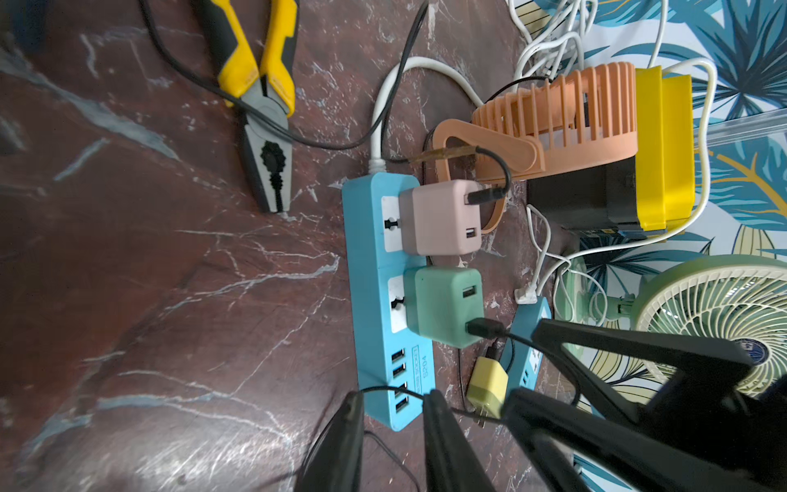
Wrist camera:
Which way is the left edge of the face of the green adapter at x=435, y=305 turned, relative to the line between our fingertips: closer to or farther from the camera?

farther

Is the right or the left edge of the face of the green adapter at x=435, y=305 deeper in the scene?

left

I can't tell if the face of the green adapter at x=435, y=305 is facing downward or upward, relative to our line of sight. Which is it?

down

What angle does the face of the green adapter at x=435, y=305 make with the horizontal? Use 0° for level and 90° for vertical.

83°

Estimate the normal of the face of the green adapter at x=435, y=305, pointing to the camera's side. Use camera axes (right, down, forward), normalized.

[-0.78, 0.08, -0.62]

